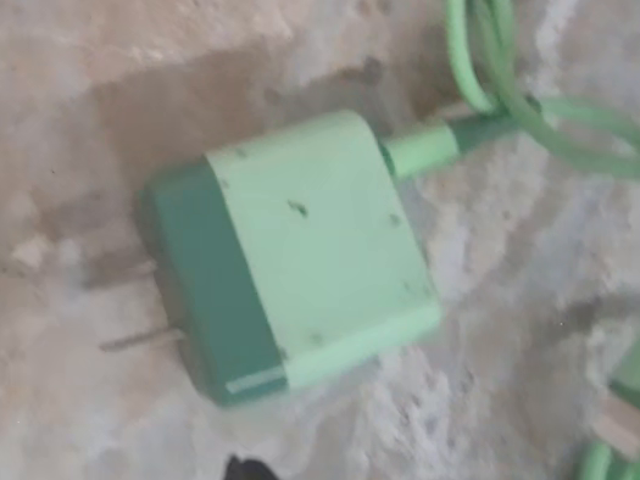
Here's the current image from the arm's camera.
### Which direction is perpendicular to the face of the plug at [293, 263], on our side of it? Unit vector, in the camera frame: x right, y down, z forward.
x=0.33, y=-0.04, z=-0.94

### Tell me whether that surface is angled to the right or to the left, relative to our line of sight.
Right

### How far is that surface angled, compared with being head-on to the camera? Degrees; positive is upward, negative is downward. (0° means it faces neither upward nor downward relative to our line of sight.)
1

